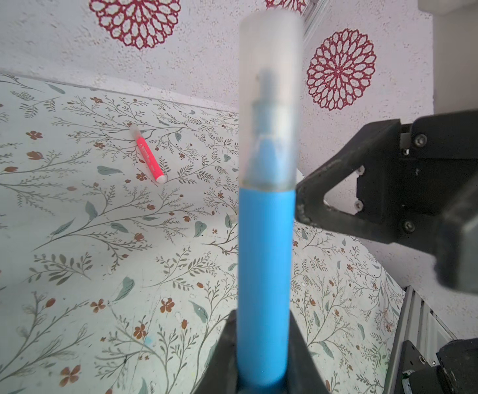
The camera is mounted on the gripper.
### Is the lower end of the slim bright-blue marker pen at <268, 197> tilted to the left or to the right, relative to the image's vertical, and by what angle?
1° left

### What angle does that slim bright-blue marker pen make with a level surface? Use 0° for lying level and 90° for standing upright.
48°

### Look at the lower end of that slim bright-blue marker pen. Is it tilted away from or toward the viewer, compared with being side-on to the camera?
away

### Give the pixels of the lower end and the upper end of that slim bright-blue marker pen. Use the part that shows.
<265, 388> and <269, 8>

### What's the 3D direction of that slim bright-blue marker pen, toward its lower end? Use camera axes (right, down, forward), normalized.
[0.01, 0.98, 0.17]

